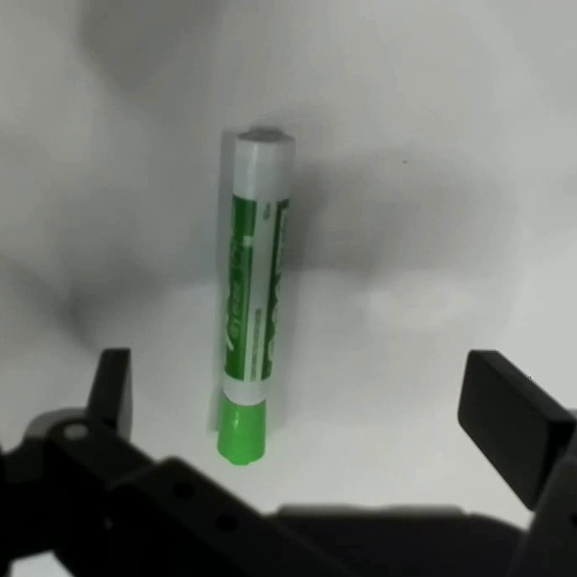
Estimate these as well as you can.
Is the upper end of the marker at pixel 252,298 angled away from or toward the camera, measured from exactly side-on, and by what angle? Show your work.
Ends: upper 267,129; lower 238,464
Axis, lower to upper (right, down, forward): [0.10, -0.91, -0.41]
Result: Toward by 27°.

